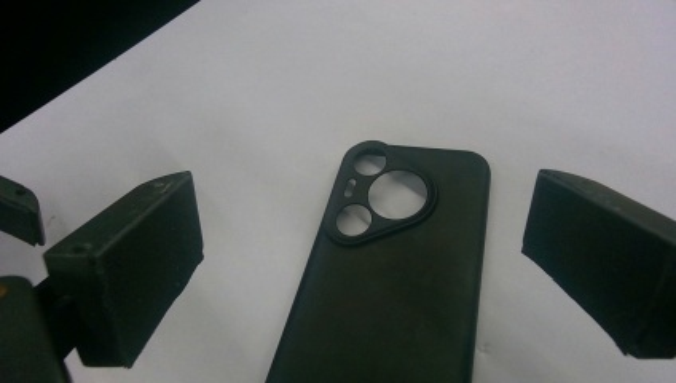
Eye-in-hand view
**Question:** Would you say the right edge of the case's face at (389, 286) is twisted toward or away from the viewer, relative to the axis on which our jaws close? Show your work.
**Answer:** Normal (right, down, forward): (-0.23, -0.54, -0.81)
Line between the fingertips: (1.00, 0.01, 0.01)
Result: toward

